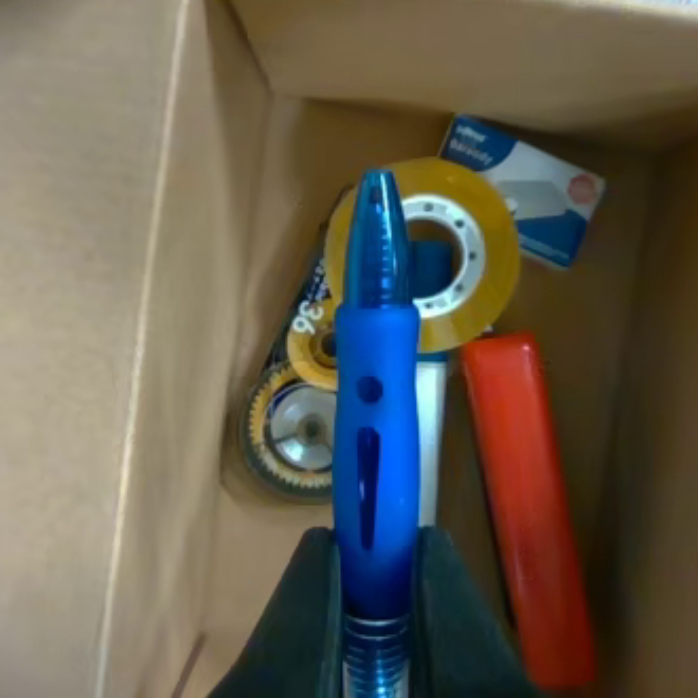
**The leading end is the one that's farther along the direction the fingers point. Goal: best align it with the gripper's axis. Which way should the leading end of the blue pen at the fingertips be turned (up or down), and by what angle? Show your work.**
Ends: upper (379, 170); lower (375, 696)
Axis, lower to upper (right, down, forward): (0.01, -1.00, 0.03)
Fingers: (0.05, -0.48, 0.88)
Result: turn it 60° down

